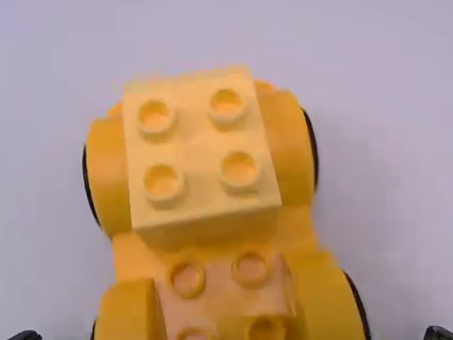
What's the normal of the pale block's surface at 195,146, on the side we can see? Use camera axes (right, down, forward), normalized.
x=0.01, y=-0.40, z=-0.92

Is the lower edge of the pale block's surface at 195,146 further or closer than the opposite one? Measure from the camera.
closer

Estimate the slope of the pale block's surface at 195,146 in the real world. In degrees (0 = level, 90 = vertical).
3°

